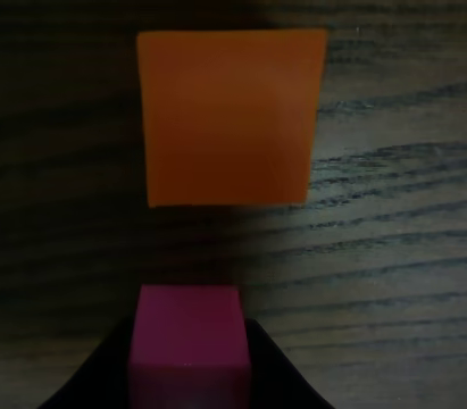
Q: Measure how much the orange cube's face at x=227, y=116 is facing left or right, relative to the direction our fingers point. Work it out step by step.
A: Normal (right, down, forward): (0.13, 0.39, -0.91)
Fingers: (-0.05, -0.45, 0.89)
Result: right by 4 degrees
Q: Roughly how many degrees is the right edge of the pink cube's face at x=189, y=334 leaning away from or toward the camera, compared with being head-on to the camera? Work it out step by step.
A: Normal (right, down, forward): (0.08, -0.89, -0.44)
Result: away by 2 degrees
